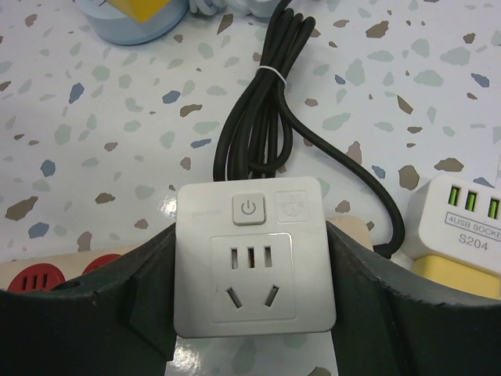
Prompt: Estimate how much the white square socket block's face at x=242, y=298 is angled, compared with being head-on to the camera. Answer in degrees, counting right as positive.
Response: -4

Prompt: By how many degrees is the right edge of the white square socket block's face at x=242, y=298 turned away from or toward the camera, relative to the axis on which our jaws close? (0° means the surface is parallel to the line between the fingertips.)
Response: Toward by 1°.

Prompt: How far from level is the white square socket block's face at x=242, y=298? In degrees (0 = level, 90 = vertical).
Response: 5°.

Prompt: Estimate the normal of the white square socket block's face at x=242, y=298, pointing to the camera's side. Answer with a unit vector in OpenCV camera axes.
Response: [-0.04, -0.25, -0.97]

